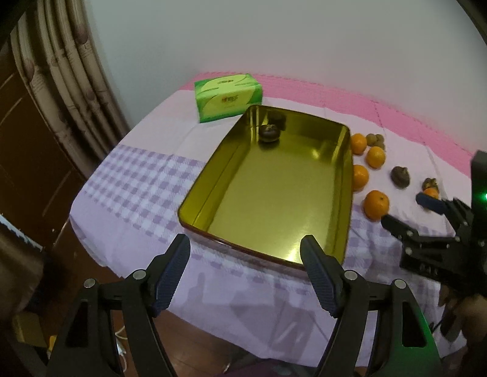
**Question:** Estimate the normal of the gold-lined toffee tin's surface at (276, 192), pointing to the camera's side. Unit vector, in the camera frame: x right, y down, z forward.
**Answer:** [-0.06, -0.57, -0.82]

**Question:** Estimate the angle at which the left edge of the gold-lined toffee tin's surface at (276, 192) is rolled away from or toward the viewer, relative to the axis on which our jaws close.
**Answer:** 4° away from the viewer

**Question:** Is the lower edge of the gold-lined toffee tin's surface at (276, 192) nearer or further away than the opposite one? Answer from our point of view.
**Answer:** nearer

